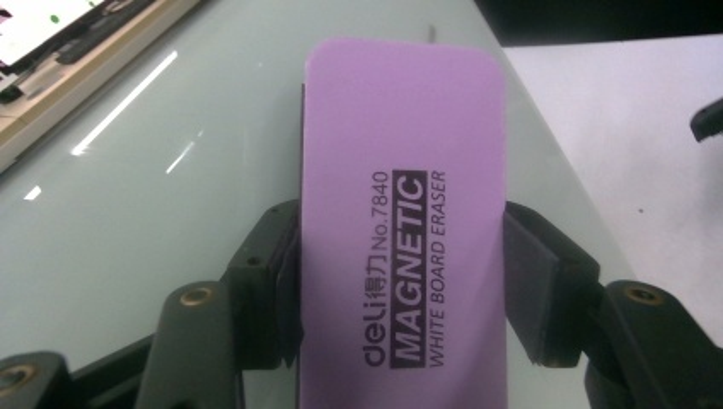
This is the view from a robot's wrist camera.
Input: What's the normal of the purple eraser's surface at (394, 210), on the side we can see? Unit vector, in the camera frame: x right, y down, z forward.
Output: [0.07, -0.10, -0.99]
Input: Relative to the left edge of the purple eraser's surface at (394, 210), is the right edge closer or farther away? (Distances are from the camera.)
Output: farther away
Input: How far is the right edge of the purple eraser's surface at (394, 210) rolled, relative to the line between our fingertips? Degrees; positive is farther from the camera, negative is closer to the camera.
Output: 4
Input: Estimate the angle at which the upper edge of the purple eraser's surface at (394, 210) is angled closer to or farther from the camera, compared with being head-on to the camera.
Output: 5° farther
